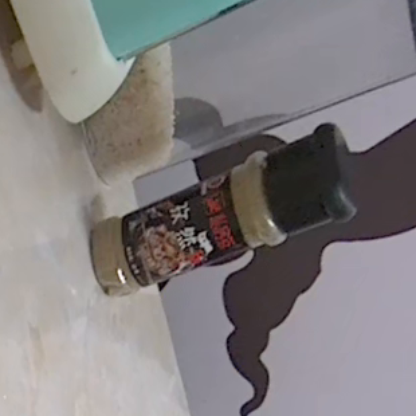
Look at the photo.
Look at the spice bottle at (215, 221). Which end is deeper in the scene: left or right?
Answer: The left end.
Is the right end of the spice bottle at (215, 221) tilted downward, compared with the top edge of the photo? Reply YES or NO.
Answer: NO
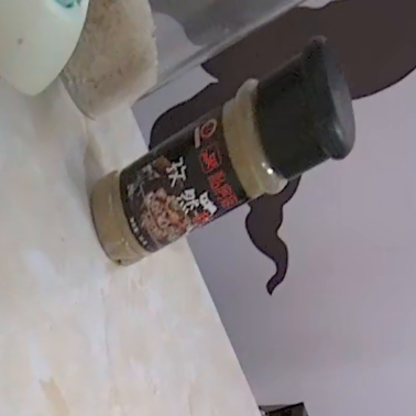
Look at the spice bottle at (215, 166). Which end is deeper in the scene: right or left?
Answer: The left end.
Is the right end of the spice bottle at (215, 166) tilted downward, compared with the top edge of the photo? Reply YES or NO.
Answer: NO
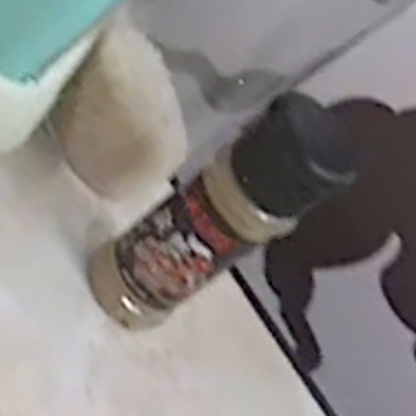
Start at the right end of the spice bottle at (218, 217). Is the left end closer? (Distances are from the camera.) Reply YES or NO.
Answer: NO
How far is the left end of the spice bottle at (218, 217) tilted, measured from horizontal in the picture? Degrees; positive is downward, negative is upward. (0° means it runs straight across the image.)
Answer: 37
